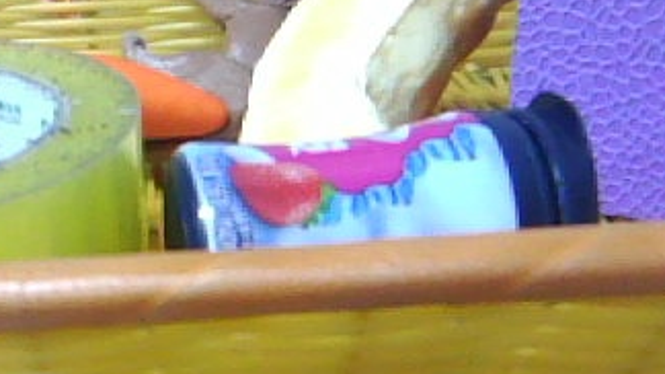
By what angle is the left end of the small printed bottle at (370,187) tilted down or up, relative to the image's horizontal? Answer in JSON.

{"direction": "down", "degrees": 7}

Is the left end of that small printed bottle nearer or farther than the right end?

Nearer

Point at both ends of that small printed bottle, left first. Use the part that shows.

(163,214) and (597,157)

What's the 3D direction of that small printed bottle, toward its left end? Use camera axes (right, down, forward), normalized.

[-0.96, 0.10, -0.27]

